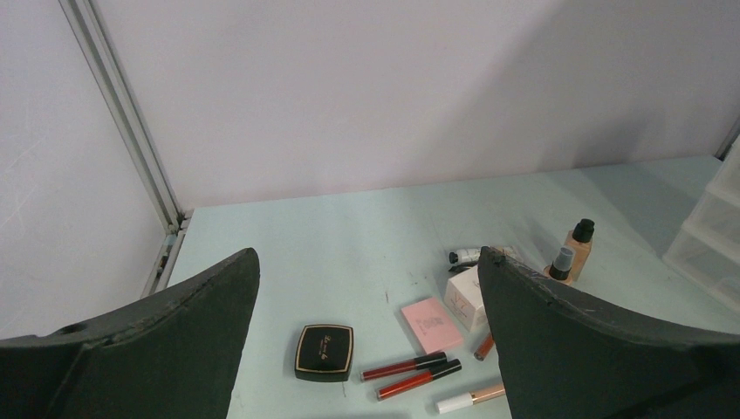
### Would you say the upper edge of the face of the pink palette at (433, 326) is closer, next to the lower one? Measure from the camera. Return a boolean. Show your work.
Normal (right, down, forward): (-0.03, -0.78, -0.63)
Result: False

